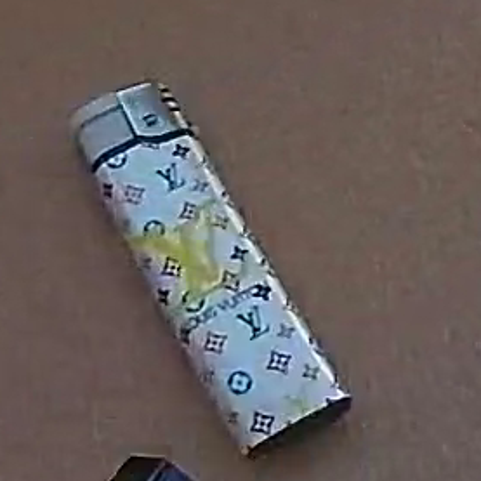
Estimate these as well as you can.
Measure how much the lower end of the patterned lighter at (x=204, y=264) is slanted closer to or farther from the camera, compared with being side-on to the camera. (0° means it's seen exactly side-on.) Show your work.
Ends: lower (x=299, y=437); upper (x=116, y=88)
Axis, upper to lower (right, down, forward): [0.44, 0.81, -0.39]
Result: closer by 23 degrees

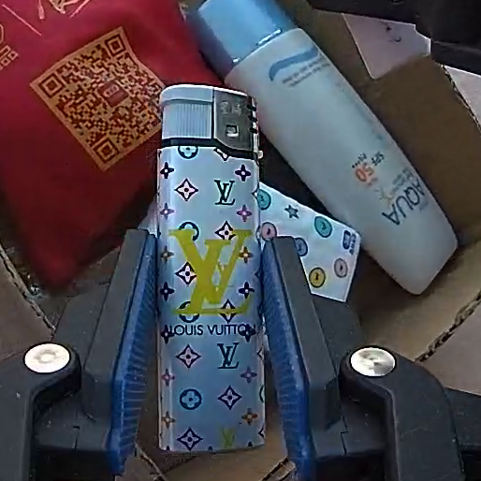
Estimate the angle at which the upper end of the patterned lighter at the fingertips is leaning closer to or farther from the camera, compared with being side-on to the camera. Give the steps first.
Ends: upper (x=203, y=85); lower (x=212, y=452)
Axis, lower to upper (right, down, forward): [-0.03, -1.00, 0.09]
Result: farther by 3 degrees

